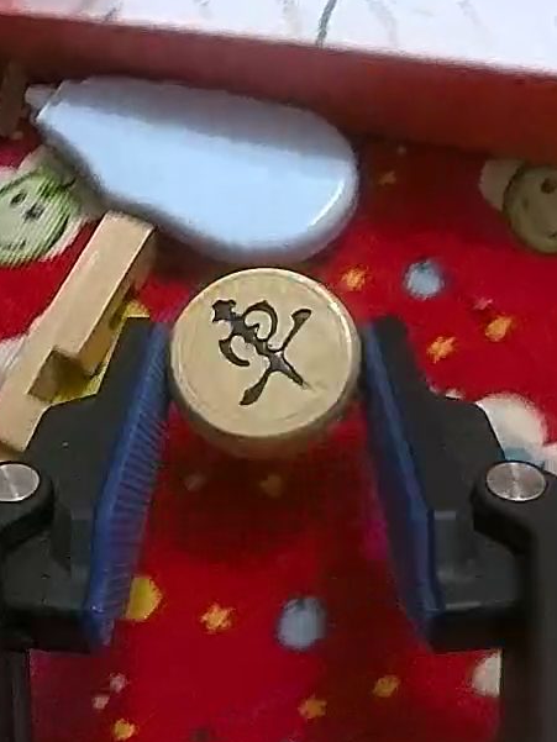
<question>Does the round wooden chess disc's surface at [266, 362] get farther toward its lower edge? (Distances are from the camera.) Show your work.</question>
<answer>Normal (right, down, forward): [-0.07, -0.39, -0.92]
Result: No</answer>
